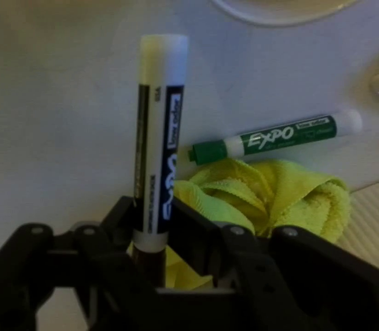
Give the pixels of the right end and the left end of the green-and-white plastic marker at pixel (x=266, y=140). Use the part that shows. (x=361, y=119) and (x=189, y=156)
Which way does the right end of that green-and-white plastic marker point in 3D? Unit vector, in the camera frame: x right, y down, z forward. [0.97, -0.22, 0.10]
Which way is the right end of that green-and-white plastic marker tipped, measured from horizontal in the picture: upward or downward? upward
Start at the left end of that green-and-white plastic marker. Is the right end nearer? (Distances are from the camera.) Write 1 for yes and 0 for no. 0
